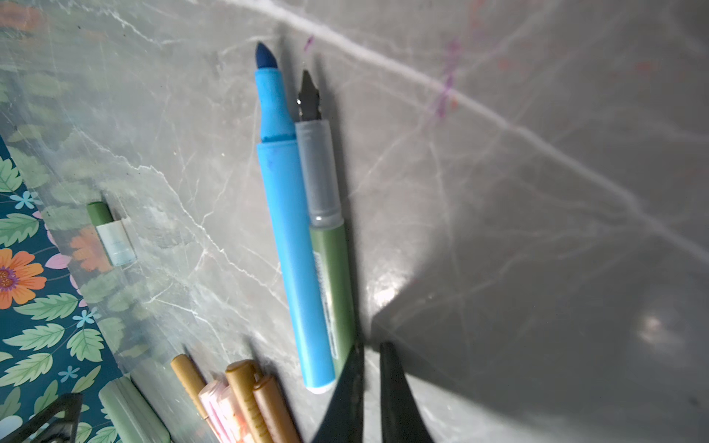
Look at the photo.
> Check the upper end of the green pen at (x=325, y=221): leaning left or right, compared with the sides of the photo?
left
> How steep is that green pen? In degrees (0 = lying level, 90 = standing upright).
1°
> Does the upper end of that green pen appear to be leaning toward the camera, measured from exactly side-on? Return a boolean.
true
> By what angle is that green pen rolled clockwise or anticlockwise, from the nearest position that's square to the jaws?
6° anticlockwise
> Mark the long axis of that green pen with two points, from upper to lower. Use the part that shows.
(x=304, y=70) and (x=348, y=373)
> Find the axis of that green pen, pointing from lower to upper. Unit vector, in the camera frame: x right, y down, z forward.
x=-0.12, y=-0.95, z=-0.29
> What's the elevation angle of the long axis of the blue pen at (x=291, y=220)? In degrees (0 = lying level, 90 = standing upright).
2°
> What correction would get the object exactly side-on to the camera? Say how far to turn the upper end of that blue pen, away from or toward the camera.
turn it 20° away from the camera
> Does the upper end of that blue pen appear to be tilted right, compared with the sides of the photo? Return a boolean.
false
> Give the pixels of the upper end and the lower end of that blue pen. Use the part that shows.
(x=263, y=42) and (x=321, y=393)
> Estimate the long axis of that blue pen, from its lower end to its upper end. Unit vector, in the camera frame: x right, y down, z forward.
x=-0.11, y=-0.96, z=-0.27
